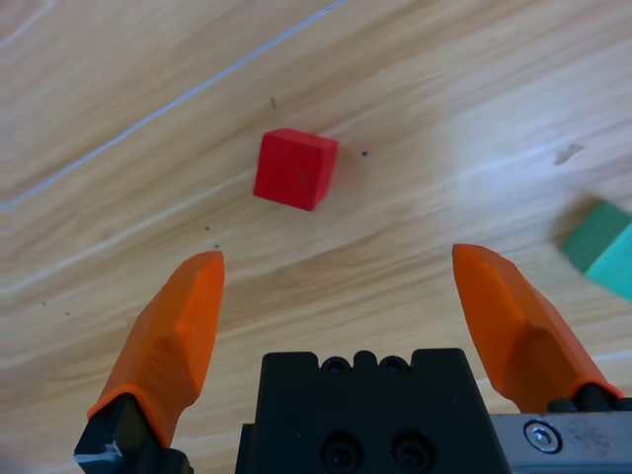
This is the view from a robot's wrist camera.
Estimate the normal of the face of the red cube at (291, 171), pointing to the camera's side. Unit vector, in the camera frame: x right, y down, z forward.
x=-0.21, y=0.34, z=-0.92

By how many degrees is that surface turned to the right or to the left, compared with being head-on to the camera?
To the left by 16°

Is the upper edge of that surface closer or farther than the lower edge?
Closer

